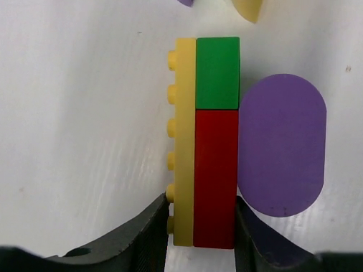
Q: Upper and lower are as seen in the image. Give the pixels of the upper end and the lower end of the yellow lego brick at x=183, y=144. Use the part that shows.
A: x=186, y=37 and x=180, y=245
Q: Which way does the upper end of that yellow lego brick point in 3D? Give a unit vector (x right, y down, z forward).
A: x=0.03, y=-1.00, z=0.04
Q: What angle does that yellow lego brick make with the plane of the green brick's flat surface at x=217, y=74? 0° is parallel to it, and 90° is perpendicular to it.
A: 0 deg
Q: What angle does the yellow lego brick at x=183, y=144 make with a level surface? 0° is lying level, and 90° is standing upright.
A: 1 deg
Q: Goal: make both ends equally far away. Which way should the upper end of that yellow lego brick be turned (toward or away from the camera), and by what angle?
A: 0 deg
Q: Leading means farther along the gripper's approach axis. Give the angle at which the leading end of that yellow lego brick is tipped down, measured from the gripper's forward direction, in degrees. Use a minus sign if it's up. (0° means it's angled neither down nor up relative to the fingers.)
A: -44
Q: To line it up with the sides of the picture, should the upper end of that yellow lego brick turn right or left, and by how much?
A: Turn it left by 2 deg
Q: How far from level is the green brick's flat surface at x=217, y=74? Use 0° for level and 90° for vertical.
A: 5 deg
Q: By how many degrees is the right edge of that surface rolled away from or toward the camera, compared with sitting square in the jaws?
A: Toward by 5 deg
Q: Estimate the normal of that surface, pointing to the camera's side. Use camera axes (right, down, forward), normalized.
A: x=-0.20, y=-0.05, z=-0.98
